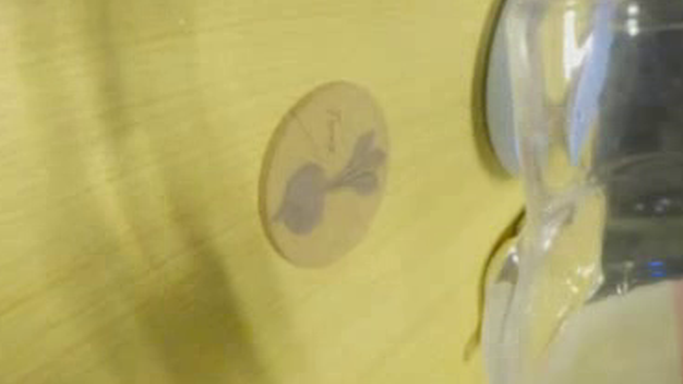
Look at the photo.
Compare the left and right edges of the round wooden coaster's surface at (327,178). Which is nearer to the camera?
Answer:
Left.
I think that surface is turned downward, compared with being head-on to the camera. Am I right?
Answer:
Yes.
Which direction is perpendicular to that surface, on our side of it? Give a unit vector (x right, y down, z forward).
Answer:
(0.80, 0.24, -0.56)
